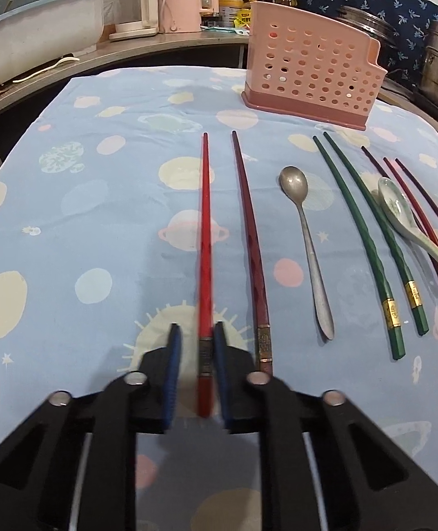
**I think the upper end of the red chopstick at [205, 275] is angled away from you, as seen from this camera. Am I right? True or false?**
True.

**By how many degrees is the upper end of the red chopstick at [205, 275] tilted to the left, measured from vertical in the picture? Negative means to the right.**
0

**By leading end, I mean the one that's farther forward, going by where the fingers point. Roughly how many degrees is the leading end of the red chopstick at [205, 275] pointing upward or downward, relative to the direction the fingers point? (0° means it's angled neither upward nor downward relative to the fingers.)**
Up by 43°.

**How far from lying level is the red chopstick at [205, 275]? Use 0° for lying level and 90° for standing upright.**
0°.

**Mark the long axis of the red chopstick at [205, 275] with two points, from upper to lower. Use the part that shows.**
[205, 132] and [204, 417]

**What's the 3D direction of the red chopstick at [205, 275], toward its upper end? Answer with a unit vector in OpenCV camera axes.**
x=-0.03, y=-0.85, z=0.52

